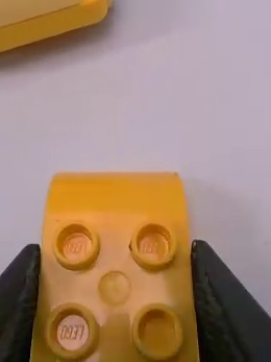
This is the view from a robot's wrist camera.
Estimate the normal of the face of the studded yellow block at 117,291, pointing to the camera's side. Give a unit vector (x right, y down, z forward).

x=0.03, y=-0.35, z=-0.94

